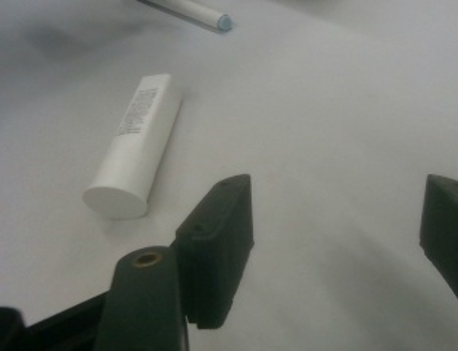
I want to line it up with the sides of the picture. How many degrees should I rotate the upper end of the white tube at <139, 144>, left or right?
Turn it 21 deg left

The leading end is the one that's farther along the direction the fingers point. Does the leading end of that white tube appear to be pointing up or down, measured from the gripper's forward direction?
Up

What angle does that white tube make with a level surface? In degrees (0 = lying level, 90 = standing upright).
2 deg

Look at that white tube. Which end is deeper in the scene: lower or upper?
Upper

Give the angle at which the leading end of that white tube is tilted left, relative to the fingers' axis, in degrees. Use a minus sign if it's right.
3

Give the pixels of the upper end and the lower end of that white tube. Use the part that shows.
<166, 73> and <112, 217>

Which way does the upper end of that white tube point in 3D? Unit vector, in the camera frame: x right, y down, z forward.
(0.10, -0.80, 0.60)

